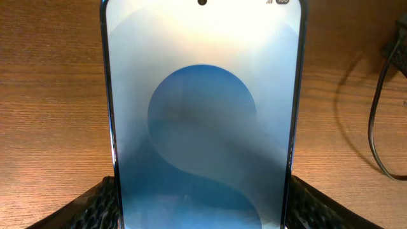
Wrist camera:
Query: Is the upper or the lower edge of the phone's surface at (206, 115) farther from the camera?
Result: the lower edge
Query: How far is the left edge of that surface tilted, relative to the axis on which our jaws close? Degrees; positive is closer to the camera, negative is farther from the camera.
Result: 4
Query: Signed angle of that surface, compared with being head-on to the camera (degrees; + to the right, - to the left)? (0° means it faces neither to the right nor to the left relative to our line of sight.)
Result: 5
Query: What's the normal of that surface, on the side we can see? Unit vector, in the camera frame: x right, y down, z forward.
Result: x=0.07, y=0.18, z=-0.98
